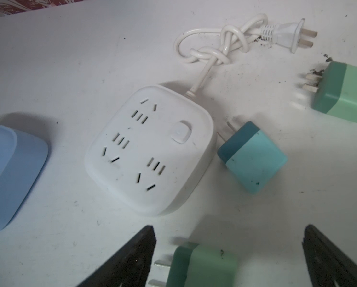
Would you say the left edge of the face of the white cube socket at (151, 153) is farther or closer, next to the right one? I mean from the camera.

farther

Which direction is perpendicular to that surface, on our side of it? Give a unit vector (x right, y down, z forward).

x=-0.37, y=-0.33, z=-0.87

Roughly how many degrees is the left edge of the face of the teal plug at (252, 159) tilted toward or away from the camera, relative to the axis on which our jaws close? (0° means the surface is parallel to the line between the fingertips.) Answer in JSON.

{"direction": "away", "degrees": 3}

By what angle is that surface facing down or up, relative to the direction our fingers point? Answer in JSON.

{"direction": "up", "degrees": 44}

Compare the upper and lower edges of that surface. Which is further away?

the upper edge

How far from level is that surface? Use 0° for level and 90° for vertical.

4°

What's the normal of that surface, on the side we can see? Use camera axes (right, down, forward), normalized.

x=-0.34, y=-0.28, z=-0.90

